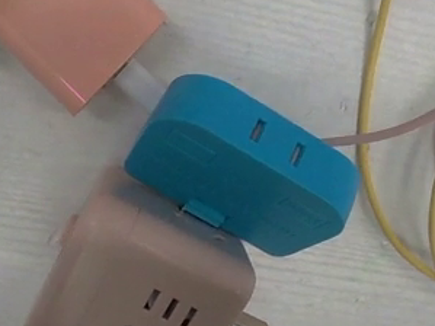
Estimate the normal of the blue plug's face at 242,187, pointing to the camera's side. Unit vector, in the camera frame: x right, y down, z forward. [-0.26, 0.74, -0.62]
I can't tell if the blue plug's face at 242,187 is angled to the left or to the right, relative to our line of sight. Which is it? Left
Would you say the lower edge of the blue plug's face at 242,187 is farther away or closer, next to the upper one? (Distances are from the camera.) Farther away
